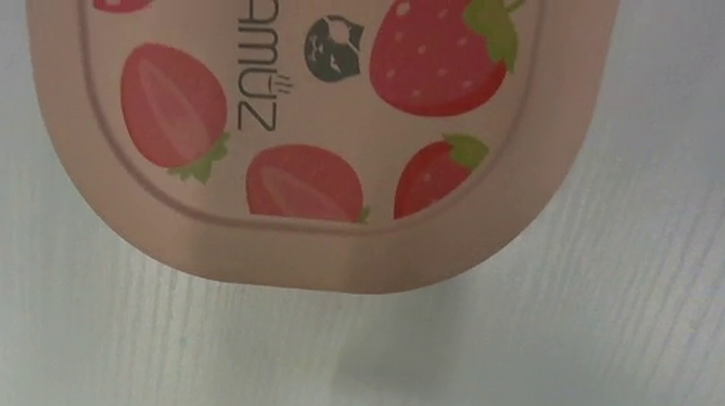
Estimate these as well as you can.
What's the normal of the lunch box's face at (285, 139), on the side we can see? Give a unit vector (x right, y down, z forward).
x=-0.03, y=0.11, z=-0.99

